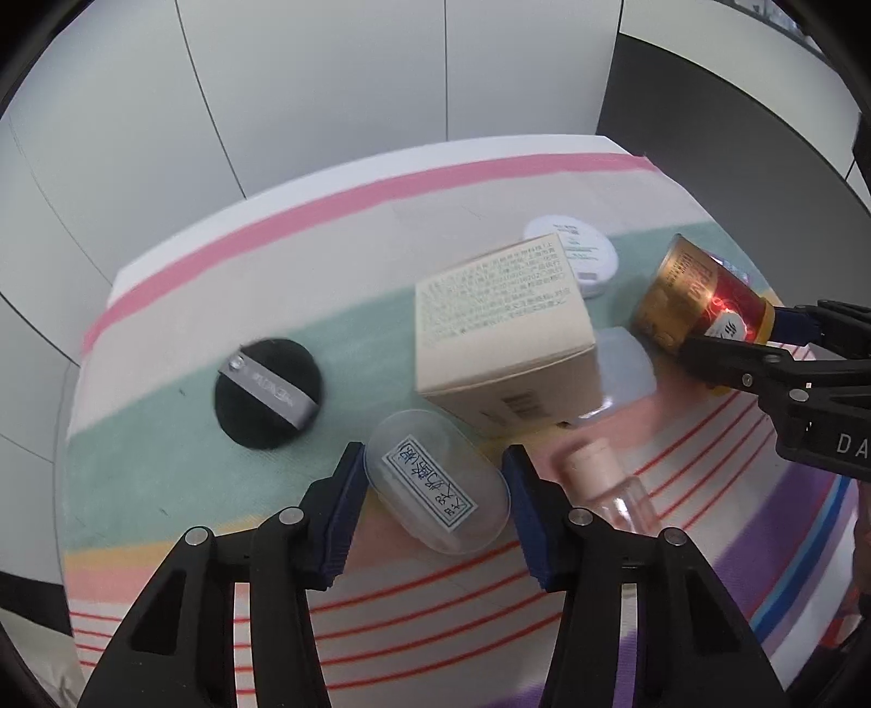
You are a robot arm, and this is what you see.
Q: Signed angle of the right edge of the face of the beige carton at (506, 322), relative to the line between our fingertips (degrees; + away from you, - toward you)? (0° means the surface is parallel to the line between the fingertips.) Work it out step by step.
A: Normal (right, down, forward): [-0.52, -0.38, -0.77]
Line between the fingertips: [1.00, 0.01, 0.02]
Result: -32
